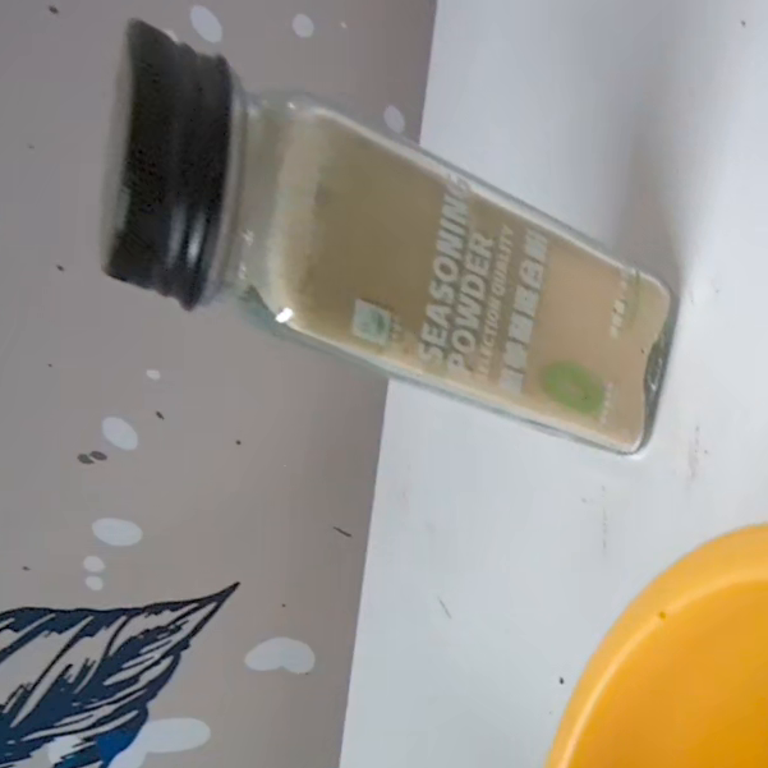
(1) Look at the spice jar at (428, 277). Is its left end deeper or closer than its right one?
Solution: closer
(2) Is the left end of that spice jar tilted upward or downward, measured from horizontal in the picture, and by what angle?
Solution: 23° up
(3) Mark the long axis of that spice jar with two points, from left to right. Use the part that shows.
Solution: (110, 144) and (663, 375)
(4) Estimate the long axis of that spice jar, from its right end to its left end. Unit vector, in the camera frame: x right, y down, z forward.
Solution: x=-0.95, y=-0.23, z=-0.19
